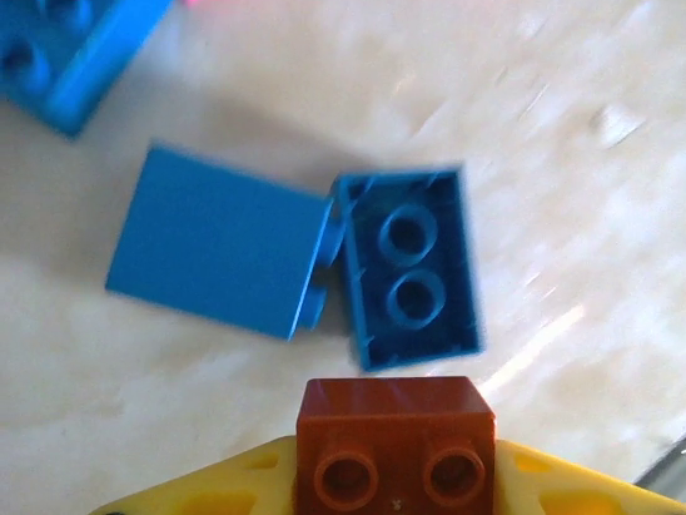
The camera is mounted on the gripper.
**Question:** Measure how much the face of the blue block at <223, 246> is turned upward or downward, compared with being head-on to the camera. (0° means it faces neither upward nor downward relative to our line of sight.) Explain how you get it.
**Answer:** Normal (right, down, forward): [0.12, -0.06, -0.99]
Result: Upward by 5°.

